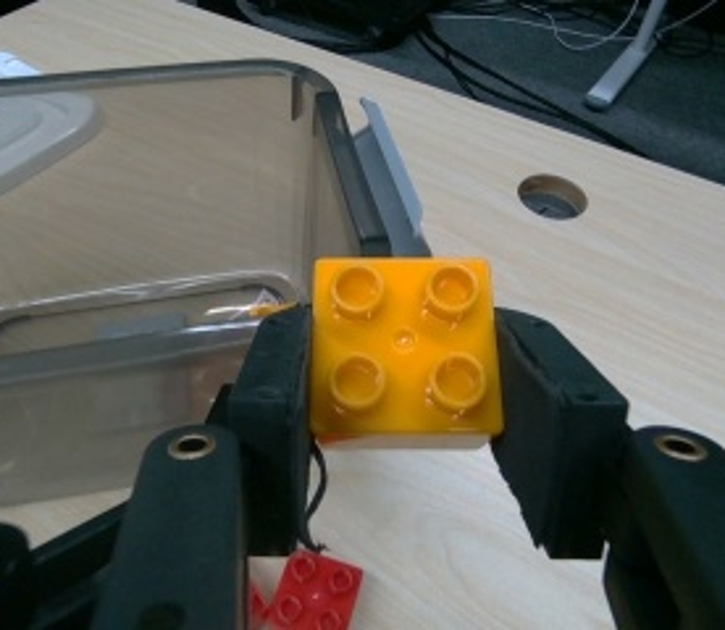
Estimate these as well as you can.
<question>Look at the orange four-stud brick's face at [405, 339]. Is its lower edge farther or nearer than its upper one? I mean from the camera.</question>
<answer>nearer</answer>
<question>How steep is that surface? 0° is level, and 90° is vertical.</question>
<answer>19 degrees</answer>
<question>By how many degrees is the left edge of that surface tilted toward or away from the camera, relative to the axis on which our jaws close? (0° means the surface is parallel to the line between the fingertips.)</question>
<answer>away by 3 degrees</answer>
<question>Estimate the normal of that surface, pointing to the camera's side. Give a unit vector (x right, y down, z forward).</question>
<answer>x=-0.03, y=-0.33, z=-0.94</answer>
